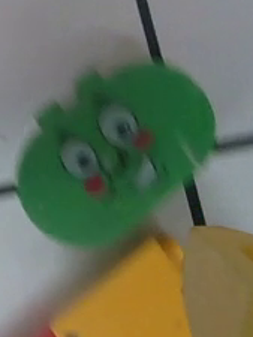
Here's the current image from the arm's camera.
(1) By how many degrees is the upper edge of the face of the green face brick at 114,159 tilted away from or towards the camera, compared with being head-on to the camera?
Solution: 2 deg away from the camera
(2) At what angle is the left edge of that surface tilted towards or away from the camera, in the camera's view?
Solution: 1 deg towards the camera
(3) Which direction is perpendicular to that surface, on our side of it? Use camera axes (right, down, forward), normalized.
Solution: x=0.04, y=-0.03, z=-1.00
